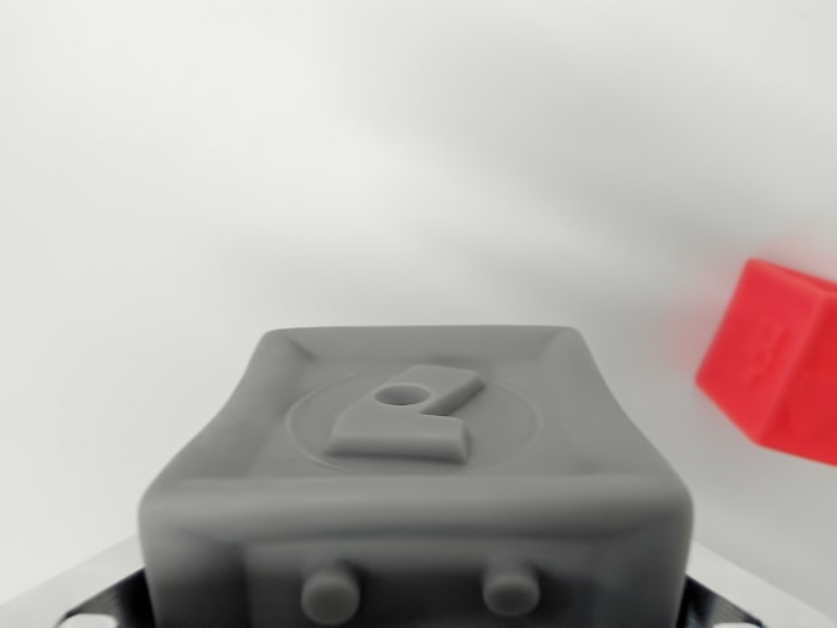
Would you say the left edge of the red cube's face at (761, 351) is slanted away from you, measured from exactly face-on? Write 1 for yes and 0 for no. 1
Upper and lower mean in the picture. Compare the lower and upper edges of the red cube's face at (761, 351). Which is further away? upper
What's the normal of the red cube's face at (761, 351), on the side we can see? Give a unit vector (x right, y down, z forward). (-0.96, -0.27, -0.08)
